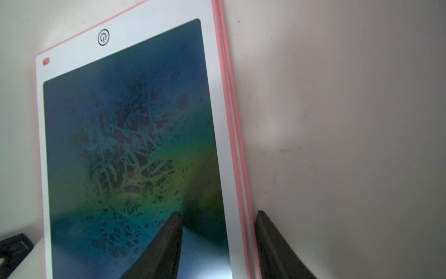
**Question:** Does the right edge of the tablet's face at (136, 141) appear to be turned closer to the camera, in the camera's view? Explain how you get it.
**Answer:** Normal (right, down, forward): [-0.23, 0.02, -0.97]
Result: yes

